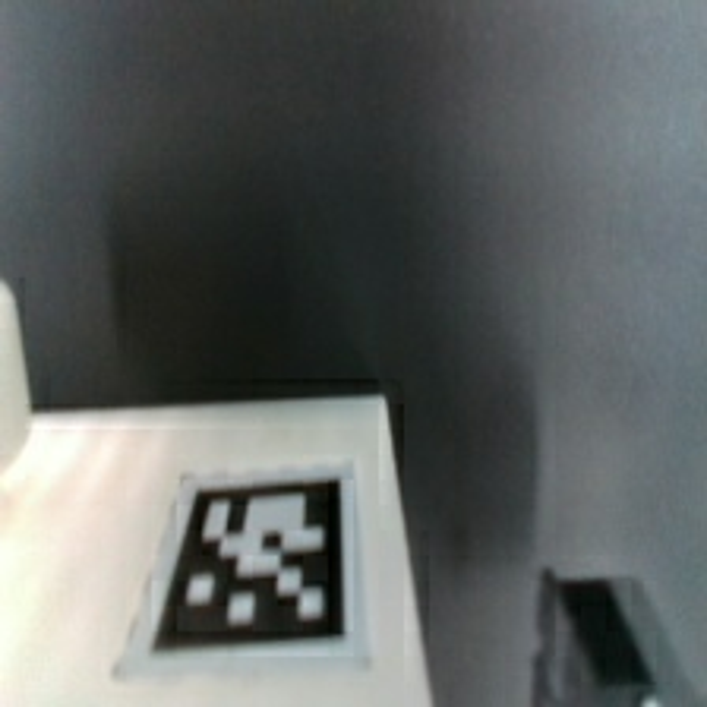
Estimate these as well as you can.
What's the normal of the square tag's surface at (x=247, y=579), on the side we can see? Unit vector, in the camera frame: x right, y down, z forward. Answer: (-0.02, -0.92, -0.39)
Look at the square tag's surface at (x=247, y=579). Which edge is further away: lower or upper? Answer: upper
